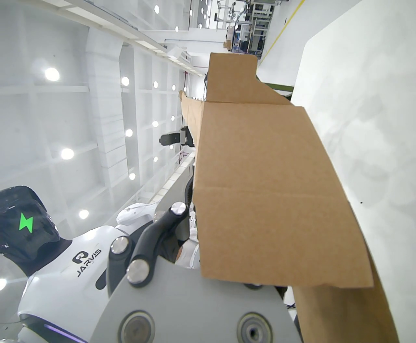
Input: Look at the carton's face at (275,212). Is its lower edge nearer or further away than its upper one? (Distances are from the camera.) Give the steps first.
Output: Normal (right, down, forward): [0.03, -0.55, -0.84]
Result: Nearer.
